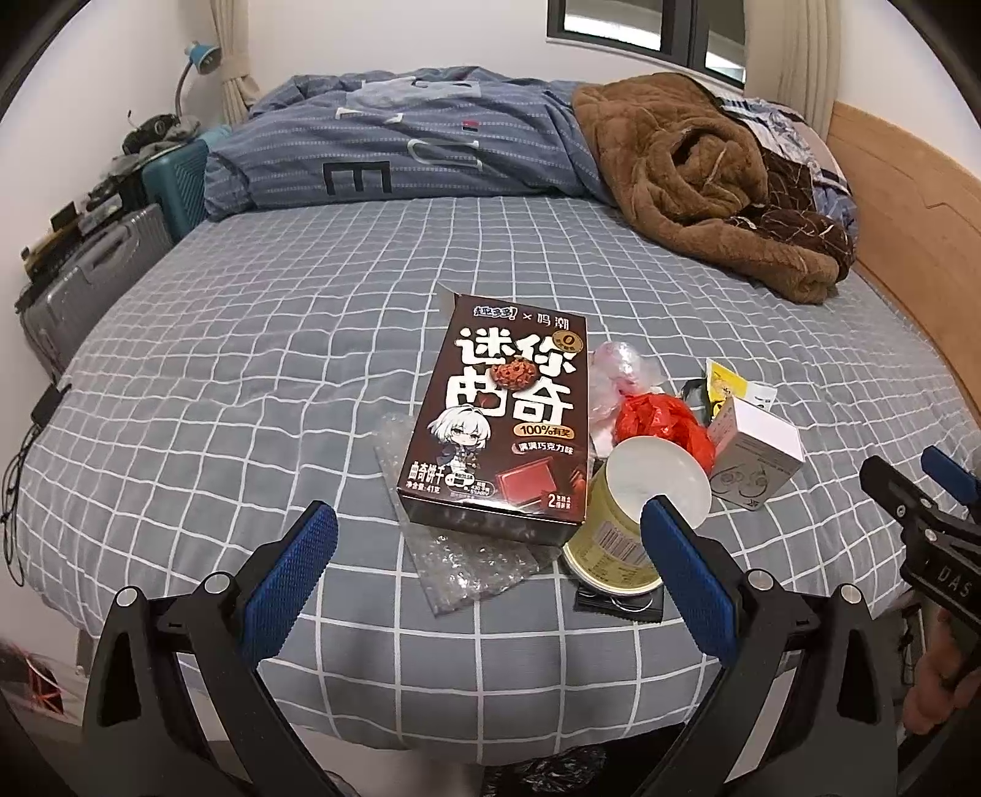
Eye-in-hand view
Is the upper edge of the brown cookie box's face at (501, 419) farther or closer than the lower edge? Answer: Farther
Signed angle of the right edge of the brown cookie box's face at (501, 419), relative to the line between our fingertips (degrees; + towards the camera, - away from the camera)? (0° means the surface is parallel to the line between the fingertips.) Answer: -3
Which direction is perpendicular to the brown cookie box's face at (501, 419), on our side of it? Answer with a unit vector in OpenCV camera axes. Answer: x=0.07, y=-0.60, z=-0.80
